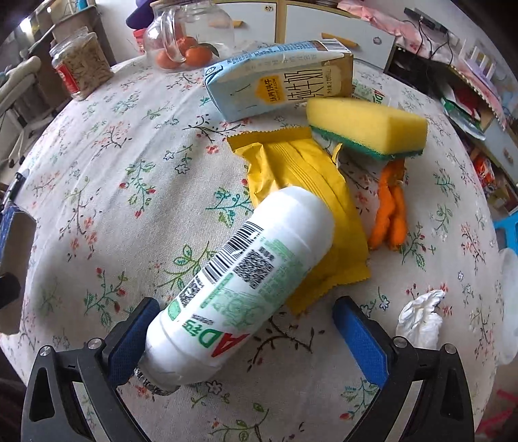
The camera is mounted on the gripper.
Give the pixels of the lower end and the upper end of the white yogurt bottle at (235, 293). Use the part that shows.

(147, 382) and (319, 197)

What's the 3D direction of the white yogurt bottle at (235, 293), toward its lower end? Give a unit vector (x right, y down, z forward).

x=-0.66, y=0.71, z=-0.23

